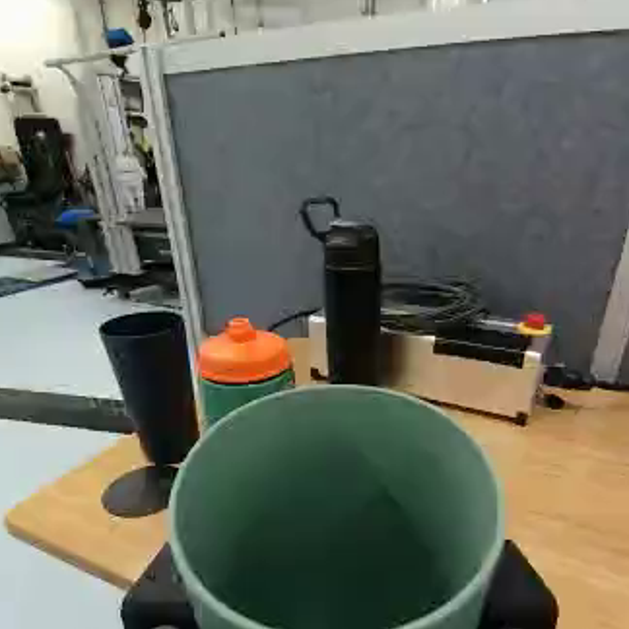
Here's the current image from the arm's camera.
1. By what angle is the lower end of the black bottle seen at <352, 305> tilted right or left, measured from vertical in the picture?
3 degrees right
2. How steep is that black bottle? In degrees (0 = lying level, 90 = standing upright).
86 degrees
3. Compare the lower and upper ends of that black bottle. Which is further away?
Lower
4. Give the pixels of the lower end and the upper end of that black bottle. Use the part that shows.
<356, 386> and <347, 217>
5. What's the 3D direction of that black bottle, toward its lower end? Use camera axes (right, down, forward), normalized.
x=0.09, y=0.97, z=0.25
